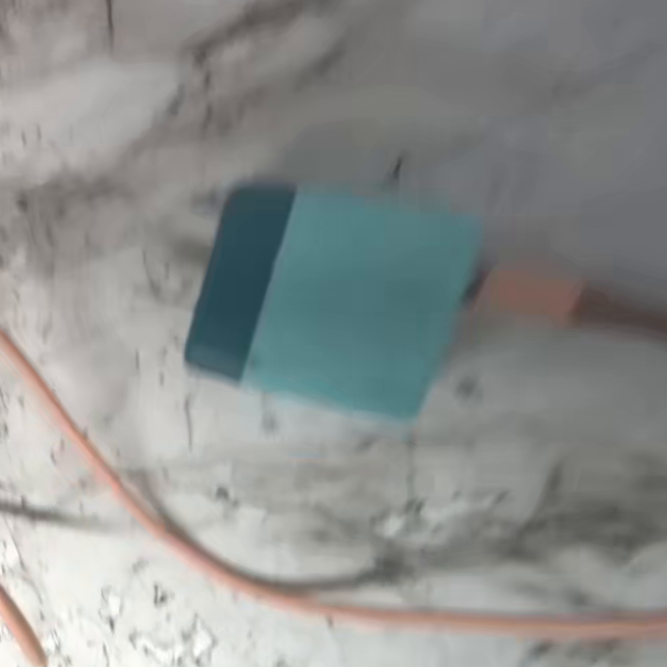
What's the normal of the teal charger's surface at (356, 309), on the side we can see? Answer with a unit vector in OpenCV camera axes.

[0.13, 0.06, -0.99]

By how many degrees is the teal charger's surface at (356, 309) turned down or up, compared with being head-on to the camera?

Down by 2°.

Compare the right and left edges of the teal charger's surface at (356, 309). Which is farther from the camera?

The right edge.

